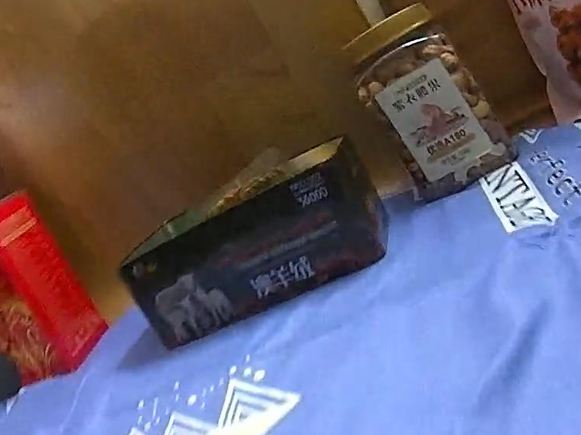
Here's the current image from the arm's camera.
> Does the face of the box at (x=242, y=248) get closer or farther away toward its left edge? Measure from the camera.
Farther away.
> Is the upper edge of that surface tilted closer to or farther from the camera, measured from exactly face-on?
Closer to the camera.
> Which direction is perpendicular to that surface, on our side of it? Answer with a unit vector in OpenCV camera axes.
x=-0.16, y=0.28, z=-0.95
